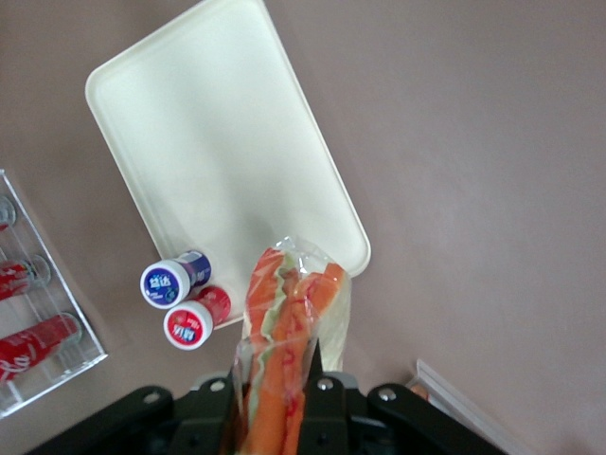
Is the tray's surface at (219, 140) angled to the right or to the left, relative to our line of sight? Left.
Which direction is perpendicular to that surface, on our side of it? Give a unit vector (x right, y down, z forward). x=-0.18, y=0.14, z=-0.97
